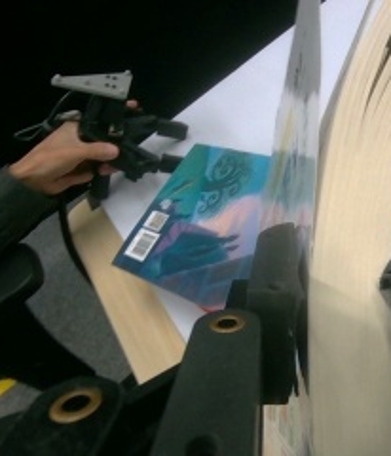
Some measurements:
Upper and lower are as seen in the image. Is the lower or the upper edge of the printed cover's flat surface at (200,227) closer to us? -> The lower edge
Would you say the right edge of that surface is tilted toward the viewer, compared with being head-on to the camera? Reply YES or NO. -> YES
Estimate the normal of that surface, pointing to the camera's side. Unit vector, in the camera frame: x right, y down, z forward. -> (-0.51, -0.51, -0.70)
